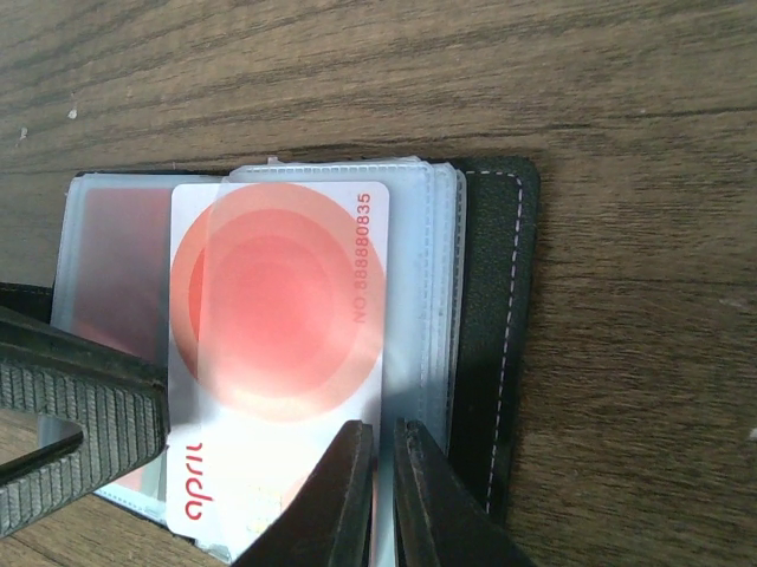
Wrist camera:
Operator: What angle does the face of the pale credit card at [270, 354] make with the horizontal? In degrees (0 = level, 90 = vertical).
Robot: 7 deg.
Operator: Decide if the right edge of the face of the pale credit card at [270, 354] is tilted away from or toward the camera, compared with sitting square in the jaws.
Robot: Toward the camera.
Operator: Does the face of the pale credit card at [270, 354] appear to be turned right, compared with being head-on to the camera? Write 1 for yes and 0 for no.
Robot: 0
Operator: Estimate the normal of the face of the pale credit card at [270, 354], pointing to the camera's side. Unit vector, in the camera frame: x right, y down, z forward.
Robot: (-0.35, 0.02, -0.94)
